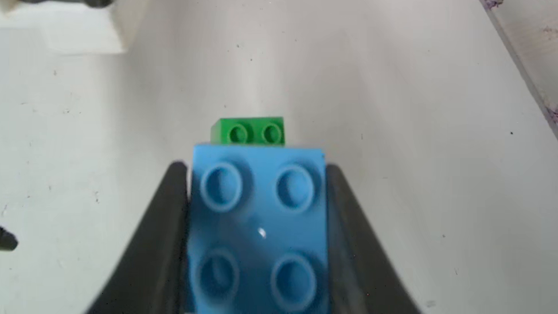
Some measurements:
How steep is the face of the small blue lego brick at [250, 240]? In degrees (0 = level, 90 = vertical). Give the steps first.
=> Normal (right, down, forward): (0.11, 0.03, -0.99)
Up: (0.27, -0.04, -0.96)
Result: 10°
